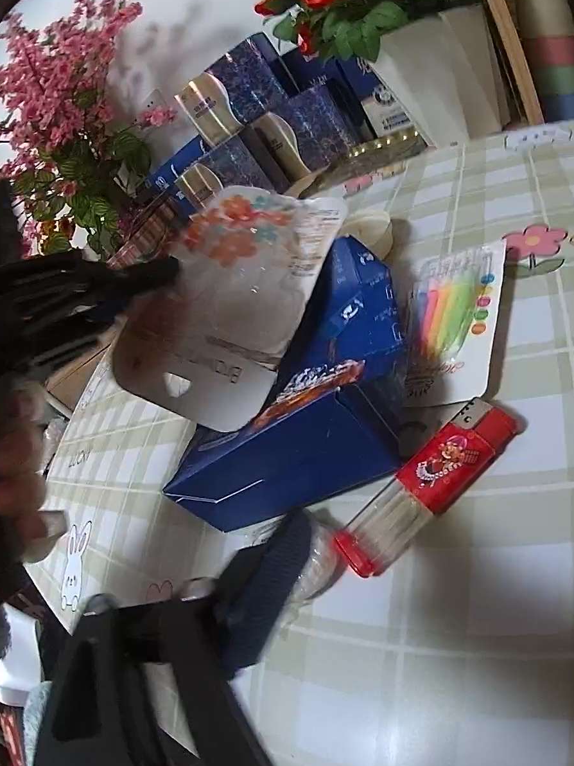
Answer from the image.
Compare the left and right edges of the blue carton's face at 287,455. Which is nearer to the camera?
right
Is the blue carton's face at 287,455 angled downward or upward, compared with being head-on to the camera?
down
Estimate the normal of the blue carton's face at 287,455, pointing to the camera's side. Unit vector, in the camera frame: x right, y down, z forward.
(-0.19, 0.57, -0.80)
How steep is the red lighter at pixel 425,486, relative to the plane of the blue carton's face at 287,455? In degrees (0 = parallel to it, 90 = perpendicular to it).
24 degrees
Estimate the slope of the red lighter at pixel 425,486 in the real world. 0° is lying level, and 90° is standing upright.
4 degrees
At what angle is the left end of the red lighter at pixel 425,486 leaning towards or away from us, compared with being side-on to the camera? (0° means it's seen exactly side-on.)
6 degrees away
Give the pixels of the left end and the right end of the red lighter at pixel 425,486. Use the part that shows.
346,562 and 503,408
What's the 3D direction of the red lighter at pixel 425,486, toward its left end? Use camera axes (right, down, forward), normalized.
(-0.70, 0.70, 0.16)
